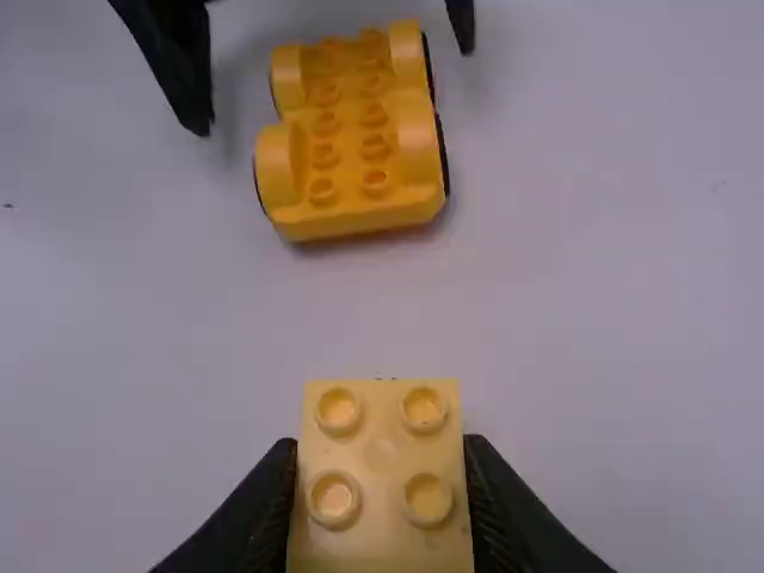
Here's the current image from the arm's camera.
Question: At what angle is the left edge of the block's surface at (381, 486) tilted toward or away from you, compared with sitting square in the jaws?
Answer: Away from me by 1°

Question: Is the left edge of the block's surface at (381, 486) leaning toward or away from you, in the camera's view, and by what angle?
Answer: Away from me by 2°

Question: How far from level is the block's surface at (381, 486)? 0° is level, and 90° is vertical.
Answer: 10°

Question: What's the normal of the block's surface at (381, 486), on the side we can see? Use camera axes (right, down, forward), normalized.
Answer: x=-0.03, y=-0.52, z=-0.86

